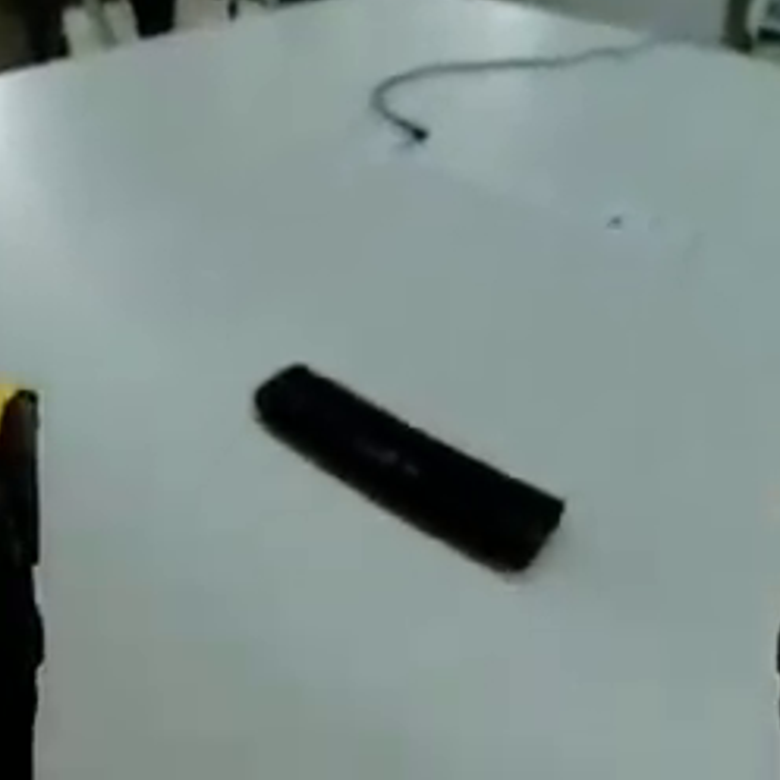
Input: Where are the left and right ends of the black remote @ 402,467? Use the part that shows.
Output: 264,381 and 547,541
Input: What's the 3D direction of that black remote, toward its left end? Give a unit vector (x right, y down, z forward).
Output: (-0.79, -0.44, 0.42)
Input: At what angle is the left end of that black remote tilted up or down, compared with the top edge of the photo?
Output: Up by 29 degrees
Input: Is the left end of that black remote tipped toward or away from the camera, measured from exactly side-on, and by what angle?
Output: Away by 22 degrees
